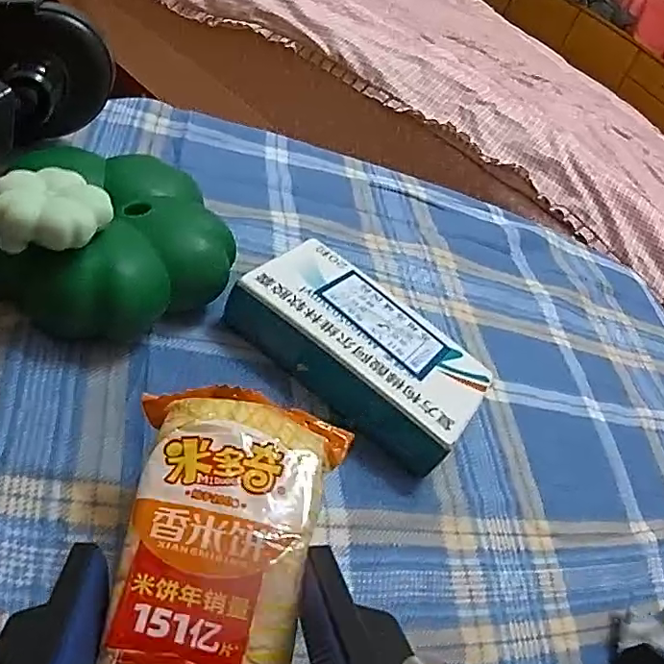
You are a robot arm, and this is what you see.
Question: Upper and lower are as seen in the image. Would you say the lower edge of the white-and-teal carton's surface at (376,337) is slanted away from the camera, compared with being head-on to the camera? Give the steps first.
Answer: Normal (right, down, forward): (0.38, -0.68, -0.62)
Result: no

